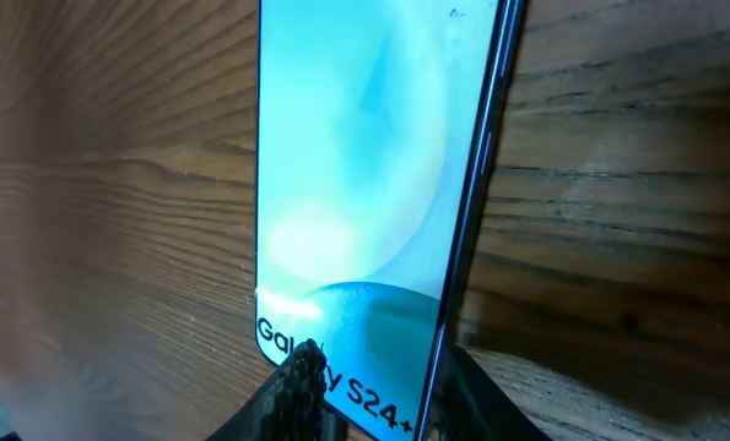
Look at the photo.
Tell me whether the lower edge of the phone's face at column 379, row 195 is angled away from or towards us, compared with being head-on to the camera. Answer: Away.
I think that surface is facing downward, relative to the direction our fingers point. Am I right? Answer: No.
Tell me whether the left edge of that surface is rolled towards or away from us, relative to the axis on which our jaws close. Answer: Away.
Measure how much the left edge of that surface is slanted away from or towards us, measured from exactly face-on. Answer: Away by 36 deg.
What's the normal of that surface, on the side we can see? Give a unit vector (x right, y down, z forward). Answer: [-0.61, 0.21, -0.76]
